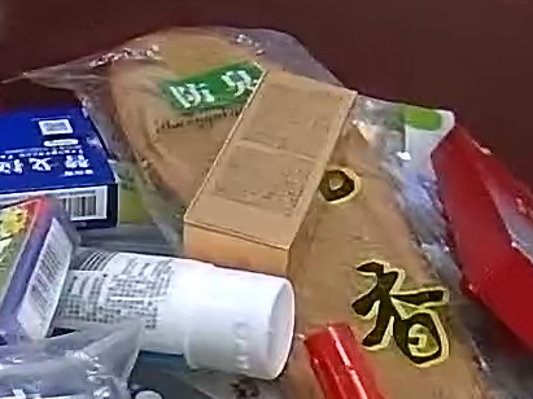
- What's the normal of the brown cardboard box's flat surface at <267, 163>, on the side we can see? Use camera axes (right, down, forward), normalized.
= x=0.06, y=-0.71, z=-0.70
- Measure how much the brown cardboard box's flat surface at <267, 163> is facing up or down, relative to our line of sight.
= 48 degrees up
